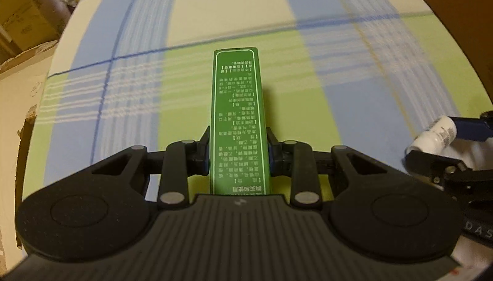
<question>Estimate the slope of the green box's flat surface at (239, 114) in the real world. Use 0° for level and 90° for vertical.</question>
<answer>5°.</answer>
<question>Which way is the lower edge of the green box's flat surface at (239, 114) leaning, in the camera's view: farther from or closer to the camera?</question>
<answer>Closer.</answer>
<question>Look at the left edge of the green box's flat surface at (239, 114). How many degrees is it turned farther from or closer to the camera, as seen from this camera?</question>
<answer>1° farther.</answer>
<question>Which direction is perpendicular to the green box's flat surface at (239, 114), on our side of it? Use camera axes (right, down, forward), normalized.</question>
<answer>[0.01, -0.30, -0.95]</answer>
